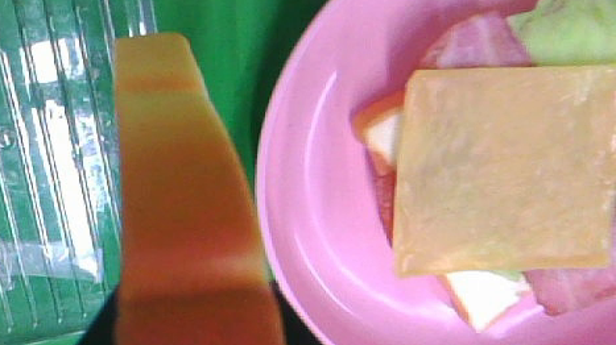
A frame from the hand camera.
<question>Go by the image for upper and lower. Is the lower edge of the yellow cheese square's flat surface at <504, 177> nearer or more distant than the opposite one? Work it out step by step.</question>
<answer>Normal (right, down, forward): [0.20, 0.23, -0.95]
Result: More distant.</answer>
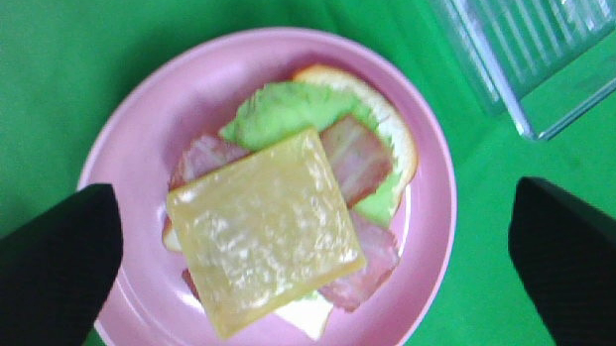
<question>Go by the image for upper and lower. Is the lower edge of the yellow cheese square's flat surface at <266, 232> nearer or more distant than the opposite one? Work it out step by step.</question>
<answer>Normal (right, down, forward): [0.15, 0.22, -0.96]
Result: More distant.</answer>
